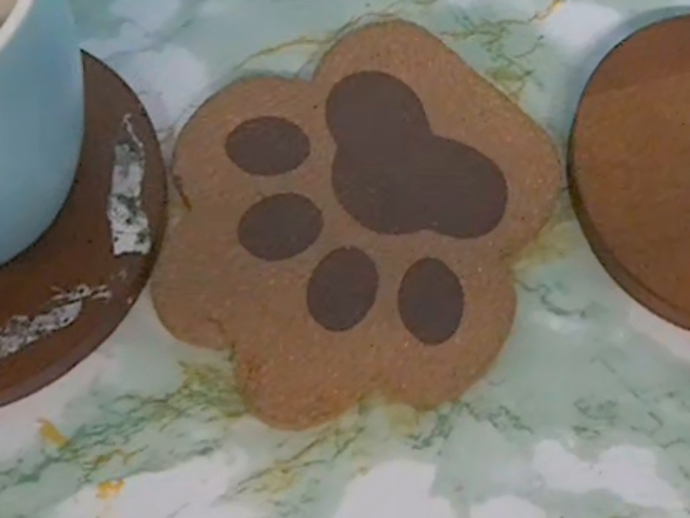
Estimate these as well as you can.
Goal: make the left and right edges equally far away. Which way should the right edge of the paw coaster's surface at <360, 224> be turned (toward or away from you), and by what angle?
0°
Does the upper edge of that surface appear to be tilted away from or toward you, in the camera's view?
away
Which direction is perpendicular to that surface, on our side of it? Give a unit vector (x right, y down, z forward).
(-0.02, -0.37, -0.93)
